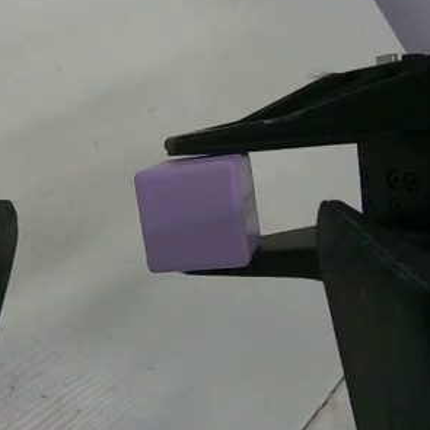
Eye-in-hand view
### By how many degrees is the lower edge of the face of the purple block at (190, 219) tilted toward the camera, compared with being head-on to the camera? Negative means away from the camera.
-12

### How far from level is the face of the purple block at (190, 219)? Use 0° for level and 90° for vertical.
53°.

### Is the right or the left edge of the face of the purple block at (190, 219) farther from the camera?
The left edge.

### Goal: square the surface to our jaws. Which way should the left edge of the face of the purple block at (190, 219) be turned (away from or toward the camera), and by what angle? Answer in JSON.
{"turn": "toward", "degrees": 13}

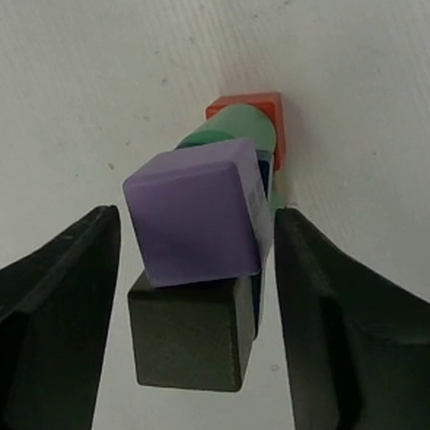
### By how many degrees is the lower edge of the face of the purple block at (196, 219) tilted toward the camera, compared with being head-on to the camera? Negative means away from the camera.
-20

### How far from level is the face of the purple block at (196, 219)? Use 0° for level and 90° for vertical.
2°.

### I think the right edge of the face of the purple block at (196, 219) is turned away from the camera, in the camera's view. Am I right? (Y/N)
N

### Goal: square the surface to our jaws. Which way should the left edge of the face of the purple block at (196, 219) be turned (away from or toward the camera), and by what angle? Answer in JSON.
{"turn": "toward", "degrees": 11}

